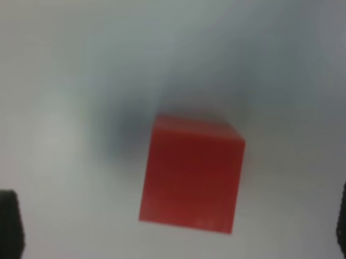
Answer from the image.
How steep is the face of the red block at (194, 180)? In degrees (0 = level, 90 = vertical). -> 1 degree
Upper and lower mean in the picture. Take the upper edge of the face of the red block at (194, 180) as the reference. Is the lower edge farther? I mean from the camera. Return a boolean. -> true
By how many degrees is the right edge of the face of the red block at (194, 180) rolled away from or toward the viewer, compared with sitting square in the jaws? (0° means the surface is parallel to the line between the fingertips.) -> 0 degrees
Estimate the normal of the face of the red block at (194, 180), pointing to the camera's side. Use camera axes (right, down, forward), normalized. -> (0.03, 0.11, -0.99)
